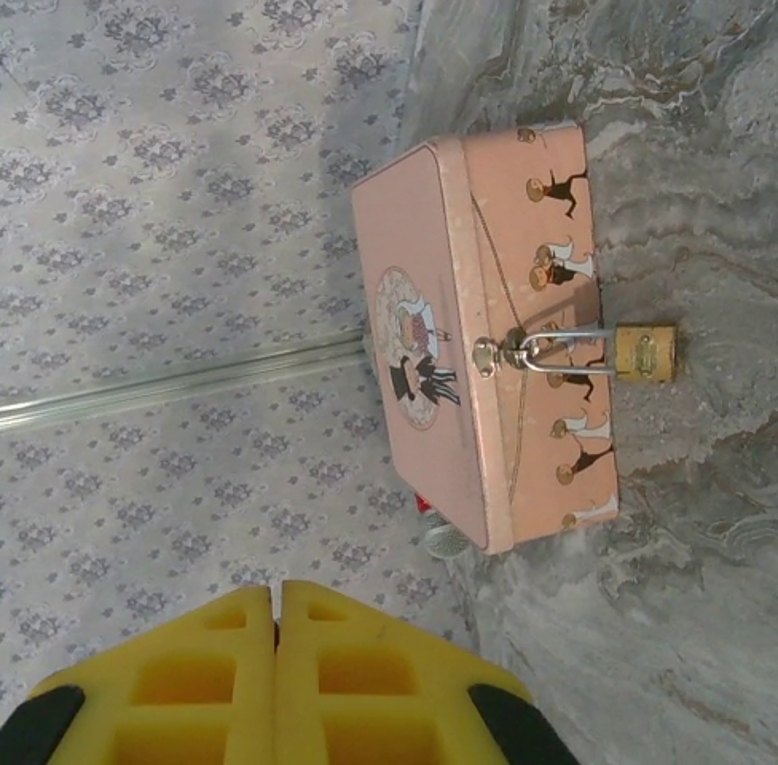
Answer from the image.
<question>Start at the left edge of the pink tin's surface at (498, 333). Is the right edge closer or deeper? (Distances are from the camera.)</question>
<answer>deeper</answer>
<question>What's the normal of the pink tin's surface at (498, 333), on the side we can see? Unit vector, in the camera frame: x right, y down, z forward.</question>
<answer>[0.35, 0.13, -0.93]</answer>
